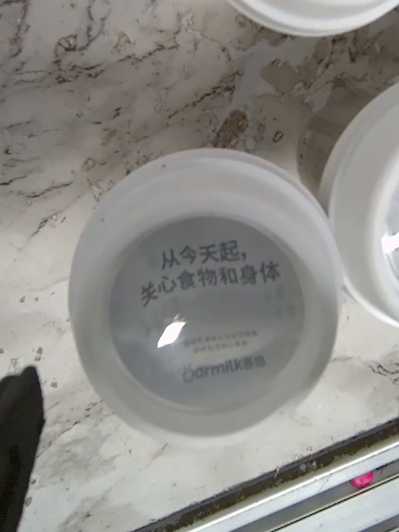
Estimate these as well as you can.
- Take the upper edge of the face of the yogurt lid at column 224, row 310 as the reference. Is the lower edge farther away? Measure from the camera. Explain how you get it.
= Normal (right, down, forward): x=-0.01, y=0.44, z=-0.90
Result: yes
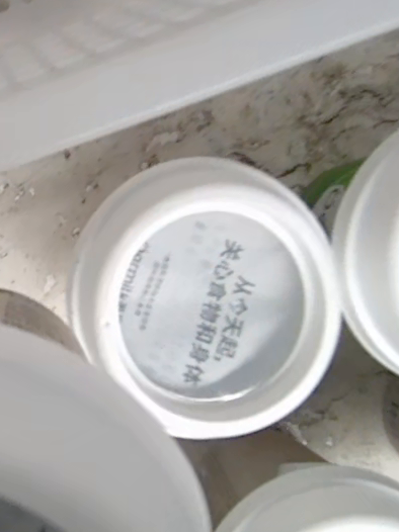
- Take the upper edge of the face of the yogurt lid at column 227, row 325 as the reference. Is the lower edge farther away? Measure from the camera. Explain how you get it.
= Normal (right, down, forward): x=0.20, y=0.14, z=-0.97
Result: yes
